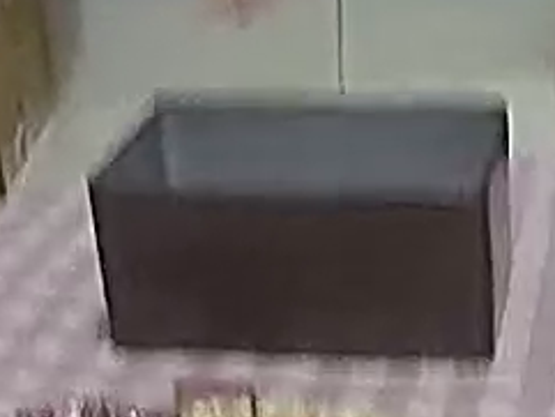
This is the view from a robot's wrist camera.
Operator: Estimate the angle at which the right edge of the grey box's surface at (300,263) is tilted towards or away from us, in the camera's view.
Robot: towards by 13°
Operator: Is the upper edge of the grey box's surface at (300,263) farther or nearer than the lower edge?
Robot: nearer
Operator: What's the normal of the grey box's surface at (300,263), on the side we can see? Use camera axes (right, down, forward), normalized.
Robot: x=-0.21, y=0.41, z=-0.89
